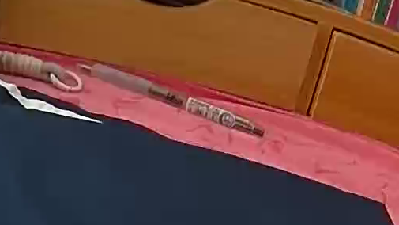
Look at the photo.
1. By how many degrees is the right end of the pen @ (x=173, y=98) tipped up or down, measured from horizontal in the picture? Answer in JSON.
{"direction": "down", "degrees": 21}
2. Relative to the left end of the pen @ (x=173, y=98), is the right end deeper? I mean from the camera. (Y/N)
N
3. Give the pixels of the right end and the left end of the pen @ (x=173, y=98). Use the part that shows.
(x=264, y=134) and (x=81, y=65)
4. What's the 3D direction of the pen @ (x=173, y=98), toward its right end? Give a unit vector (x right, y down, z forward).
[0.92, 0.34, -0.17]
